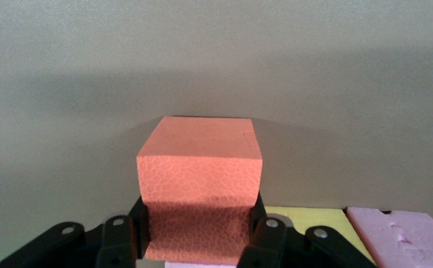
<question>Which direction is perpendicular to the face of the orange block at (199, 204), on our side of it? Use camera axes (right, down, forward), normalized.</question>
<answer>[-0.03, 0.37, -0.93]</answer>
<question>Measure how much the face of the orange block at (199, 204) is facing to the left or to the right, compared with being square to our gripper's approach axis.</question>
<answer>left by 2°</answer>
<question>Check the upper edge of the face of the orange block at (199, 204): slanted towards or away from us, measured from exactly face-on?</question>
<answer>towards</answer>
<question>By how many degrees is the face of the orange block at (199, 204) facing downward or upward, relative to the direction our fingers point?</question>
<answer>down by 11°</answer>
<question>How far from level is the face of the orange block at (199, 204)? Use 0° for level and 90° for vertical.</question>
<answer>2°</answer>
